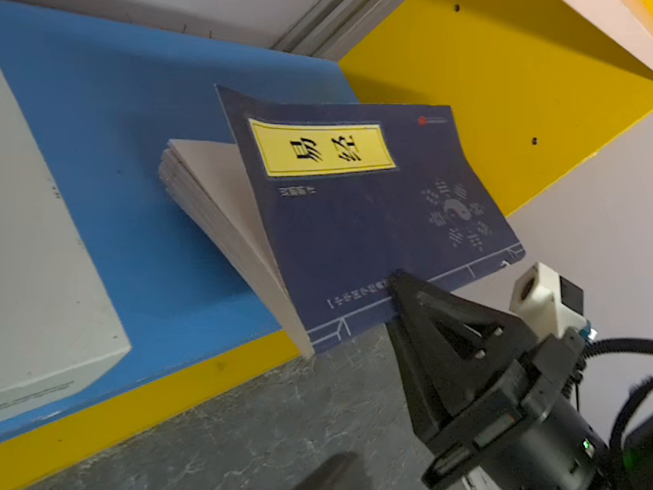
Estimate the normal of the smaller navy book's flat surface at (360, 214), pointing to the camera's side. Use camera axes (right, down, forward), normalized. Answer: [0.54, -0.42, -0.73]
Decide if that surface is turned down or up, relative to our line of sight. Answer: up
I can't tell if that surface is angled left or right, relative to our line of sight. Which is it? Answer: right
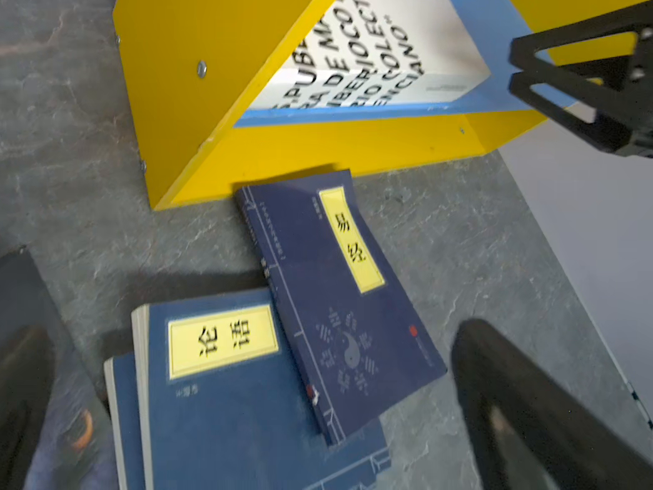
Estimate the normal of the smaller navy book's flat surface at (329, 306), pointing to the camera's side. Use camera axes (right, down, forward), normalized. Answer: [0.61, -0.41, -0.68]
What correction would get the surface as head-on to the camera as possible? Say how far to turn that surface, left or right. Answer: turn it left by 40°
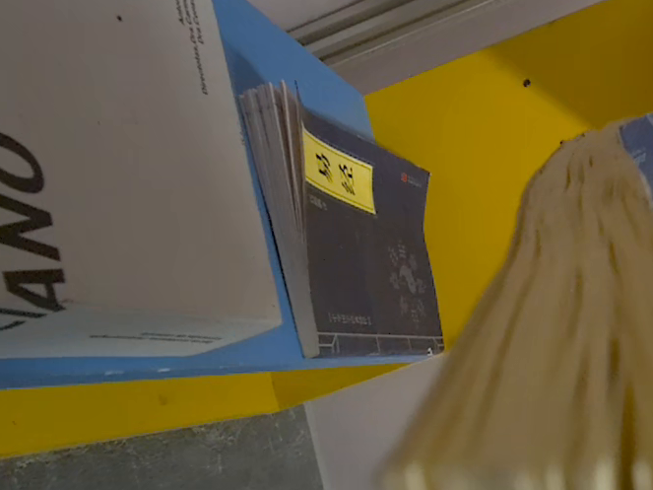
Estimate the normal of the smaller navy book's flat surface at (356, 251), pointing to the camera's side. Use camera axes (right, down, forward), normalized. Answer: [0.86, -0.26, -0.44]
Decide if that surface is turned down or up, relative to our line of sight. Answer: up
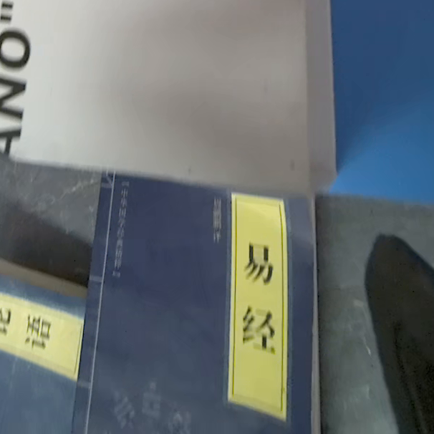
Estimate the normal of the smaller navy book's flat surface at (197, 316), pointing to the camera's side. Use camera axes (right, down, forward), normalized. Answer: [-0.28, 0.02, -0.96]
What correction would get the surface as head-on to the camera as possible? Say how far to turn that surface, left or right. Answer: turn it right by 19°
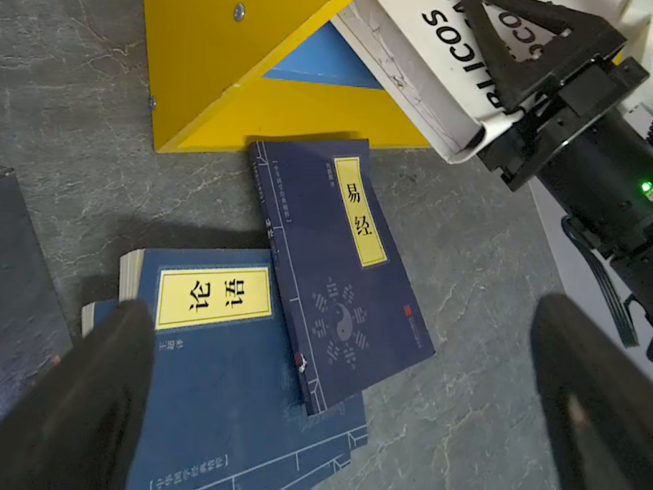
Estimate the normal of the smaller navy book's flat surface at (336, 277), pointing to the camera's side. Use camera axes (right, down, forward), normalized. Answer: [0.64, -0.31, -0.70]
